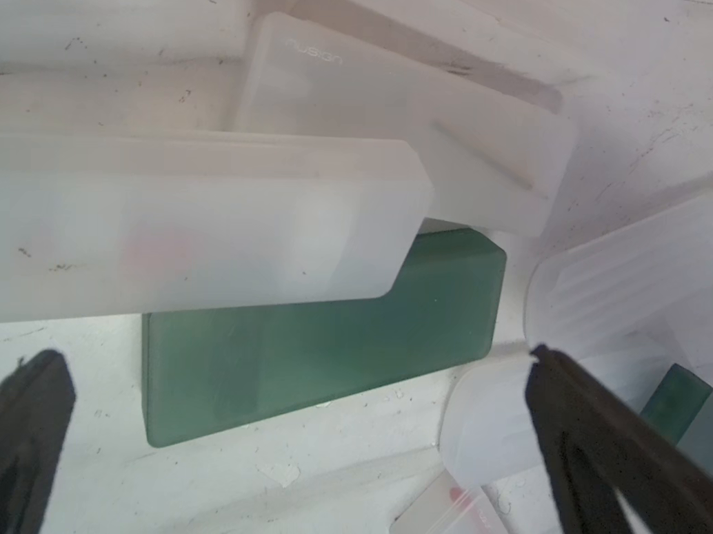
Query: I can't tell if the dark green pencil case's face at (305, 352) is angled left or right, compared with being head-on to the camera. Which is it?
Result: right
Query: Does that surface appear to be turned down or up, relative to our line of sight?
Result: down
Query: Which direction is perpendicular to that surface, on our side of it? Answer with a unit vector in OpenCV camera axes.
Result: x=0.46, y=0.47, z=-0.76
